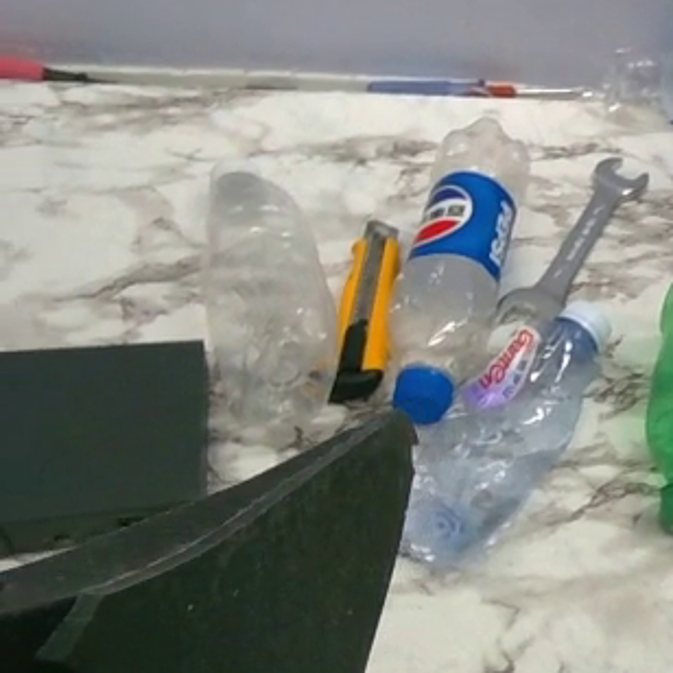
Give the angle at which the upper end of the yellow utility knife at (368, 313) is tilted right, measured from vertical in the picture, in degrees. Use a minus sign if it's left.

8

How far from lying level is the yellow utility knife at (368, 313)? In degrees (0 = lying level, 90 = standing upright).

0 degrees

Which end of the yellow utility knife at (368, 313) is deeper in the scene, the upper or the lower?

upper

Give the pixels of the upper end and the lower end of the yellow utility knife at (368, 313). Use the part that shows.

(381, 222) and (354, 405)

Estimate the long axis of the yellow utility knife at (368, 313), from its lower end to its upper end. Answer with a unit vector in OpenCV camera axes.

x=0.12, y=-0.73, z=0.67

